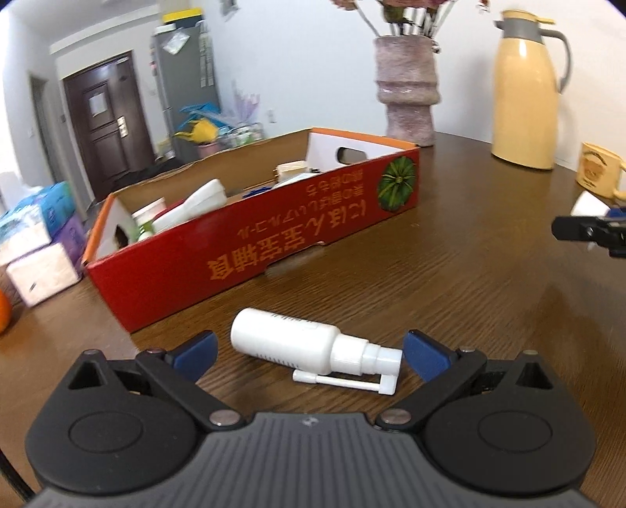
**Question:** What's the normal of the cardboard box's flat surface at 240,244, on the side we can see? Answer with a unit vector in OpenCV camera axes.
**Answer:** x=0.53, y=0.46, z=-0.71

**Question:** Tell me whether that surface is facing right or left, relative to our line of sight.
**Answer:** Right.

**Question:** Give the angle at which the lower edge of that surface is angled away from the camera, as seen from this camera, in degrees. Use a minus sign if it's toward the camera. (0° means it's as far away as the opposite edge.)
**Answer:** 27

